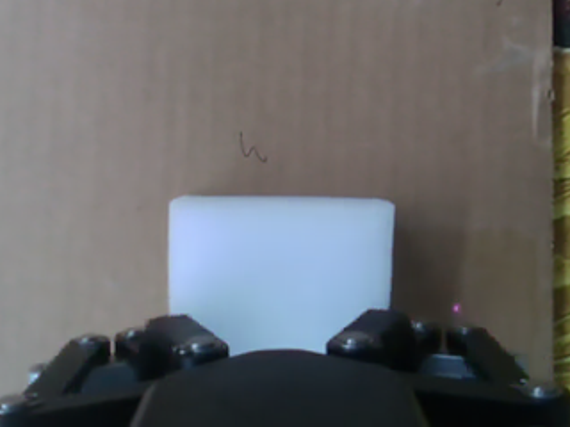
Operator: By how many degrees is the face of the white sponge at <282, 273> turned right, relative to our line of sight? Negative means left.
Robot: -6
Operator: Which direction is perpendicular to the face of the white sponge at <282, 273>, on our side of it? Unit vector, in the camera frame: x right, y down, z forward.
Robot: [-0.10, 0.00, -1.00]
